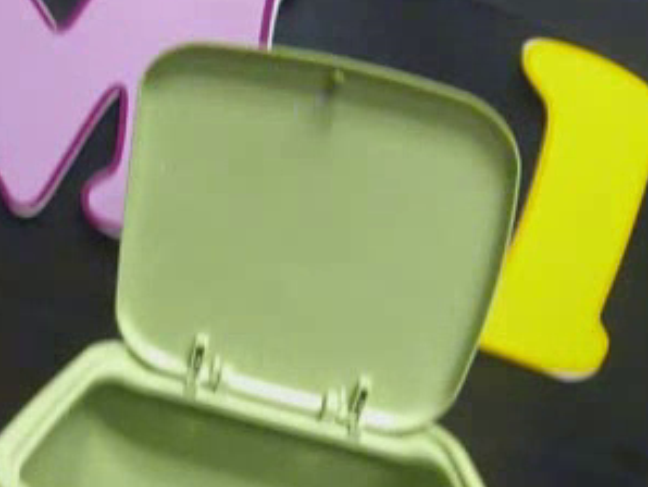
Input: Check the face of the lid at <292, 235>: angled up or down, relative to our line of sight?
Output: down
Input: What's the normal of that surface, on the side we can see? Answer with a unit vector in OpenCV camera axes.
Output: x=0.03, y=0.18, z=-0.98
